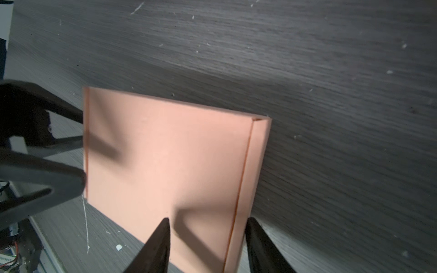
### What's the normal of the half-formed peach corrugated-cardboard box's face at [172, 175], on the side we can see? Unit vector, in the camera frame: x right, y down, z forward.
(-0.39, 0.08, -0.92)

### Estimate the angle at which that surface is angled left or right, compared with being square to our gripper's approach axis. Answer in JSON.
{"direction": "left", "degrees": 29}

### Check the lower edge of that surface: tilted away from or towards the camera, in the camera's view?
away

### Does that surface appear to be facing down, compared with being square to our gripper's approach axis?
no

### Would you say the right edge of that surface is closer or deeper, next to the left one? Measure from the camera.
closer

